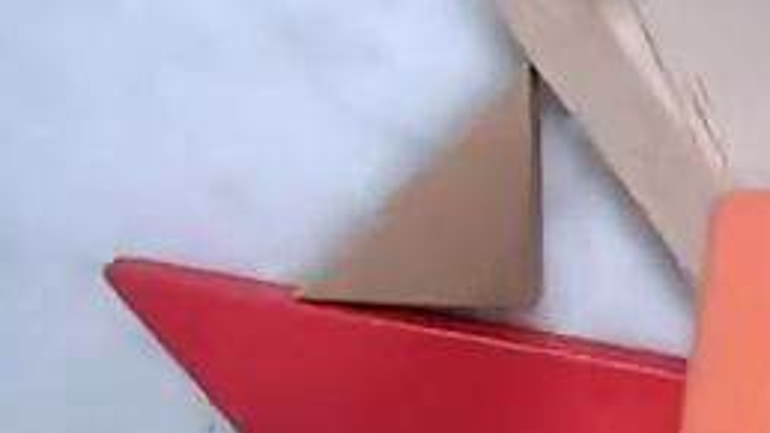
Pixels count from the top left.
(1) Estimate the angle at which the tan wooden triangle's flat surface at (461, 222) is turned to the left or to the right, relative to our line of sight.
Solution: To the left by 12°
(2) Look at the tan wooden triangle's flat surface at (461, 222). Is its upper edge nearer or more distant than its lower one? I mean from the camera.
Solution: Nearer
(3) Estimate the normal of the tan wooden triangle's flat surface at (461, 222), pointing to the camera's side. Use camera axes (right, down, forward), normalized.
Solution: x=-0.24, y=0.27, z=-0.93
